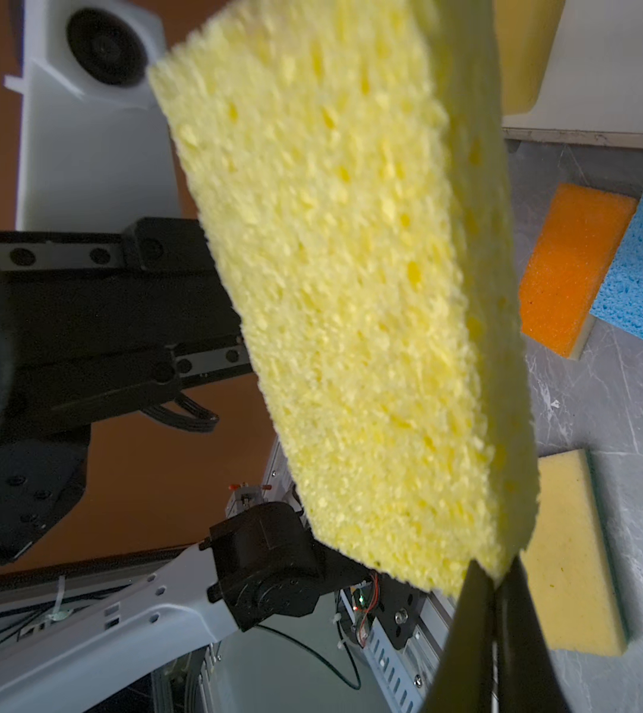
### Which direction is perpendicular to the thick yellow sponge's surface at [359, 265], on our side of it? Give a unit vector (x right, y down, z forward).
(-0.78, 0.41, -0.47)

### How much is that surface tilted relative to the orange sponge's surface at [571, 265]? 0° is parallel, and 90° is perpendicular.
31 deg

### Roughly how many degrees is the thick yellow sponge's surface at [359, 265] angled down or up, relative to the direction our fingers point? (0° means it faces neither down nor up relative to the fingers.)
1 deg down

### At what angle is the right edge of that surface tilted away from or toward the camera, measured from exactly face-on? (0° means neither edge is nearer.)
51 deg toward the camera

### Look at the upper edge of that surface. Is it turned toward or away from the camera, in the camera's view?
toward the camera

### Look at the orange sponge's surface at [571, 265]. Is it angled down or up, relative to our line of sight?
up

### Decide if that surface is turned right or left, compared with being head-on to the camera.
left

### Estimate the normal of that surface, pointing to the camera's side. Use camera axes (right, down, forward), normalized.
(-0.90, -0.11, -0.43)

